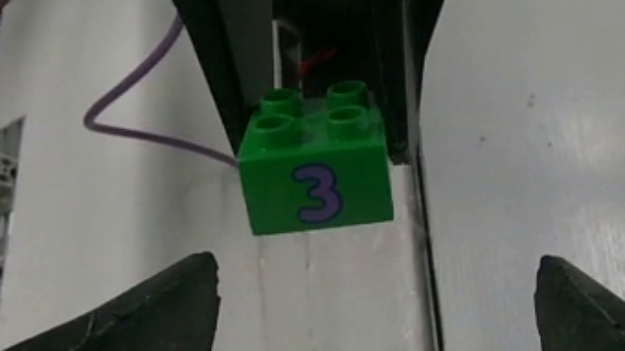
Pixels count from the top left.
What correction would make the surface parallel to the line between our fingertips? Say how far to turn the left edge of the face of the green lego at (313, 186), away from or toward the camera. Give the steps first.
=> Normal (right, down, forward): x=-0.03, y=0.51, z=-0.86
Line between the fingertips: x=0.99, y=0.00, z=-0.13
Result: Turn it away from the camera by 5°.
